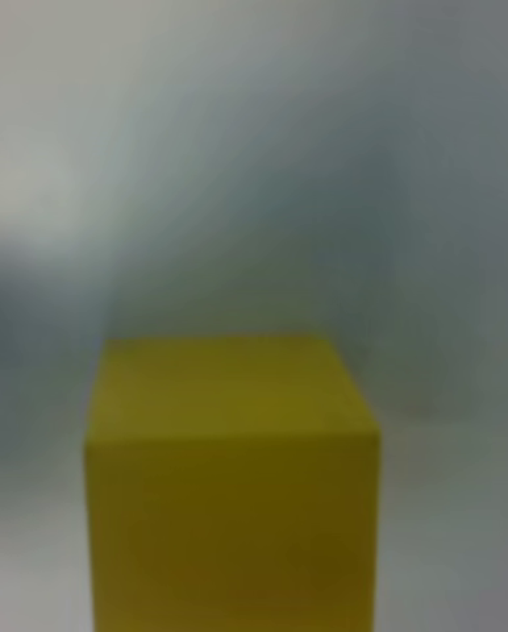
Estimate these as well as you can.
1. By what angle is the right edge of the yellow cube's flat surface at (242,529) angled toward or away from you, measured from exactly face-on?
8° away
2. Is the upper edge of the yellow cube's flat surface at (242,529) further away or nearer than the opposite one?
Nearer
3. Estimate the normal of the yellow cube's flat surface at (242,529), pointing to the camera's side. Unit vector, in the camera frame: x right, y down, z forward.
(0.14, 0.24, -0.96)
